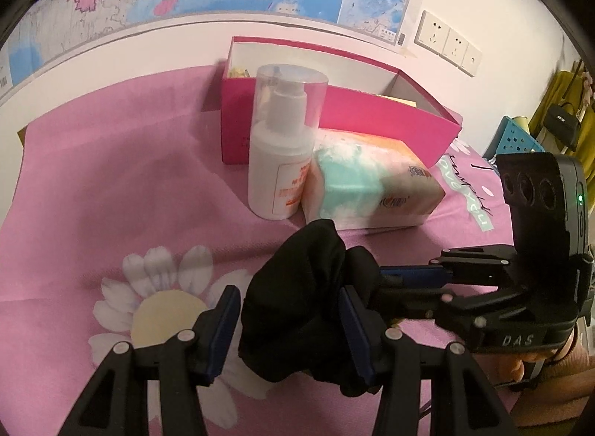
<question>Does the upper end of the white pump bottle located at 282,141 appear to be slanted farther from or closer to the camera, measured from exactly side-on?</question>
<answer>closer to the camera</answer>
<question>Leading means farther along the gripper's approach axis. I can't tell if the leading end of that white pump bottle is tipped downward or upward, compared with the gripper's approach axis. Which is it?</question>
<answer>downward</answer>
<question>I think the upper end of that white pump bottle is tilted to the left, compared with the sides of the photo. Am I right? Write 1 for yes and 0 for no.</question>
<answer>0</answer>
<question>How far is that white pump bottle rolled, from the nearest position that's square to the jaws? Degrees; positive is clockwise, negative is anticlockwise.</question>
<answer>8</answer>
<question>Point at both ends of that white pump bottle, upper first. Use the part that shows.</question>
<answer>294,65 and 272,220</answer>
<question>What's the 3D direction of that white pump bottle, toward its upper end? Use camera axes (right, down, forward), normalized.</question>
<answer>x=0.16, y=-0.76, z=-0.63</answer>
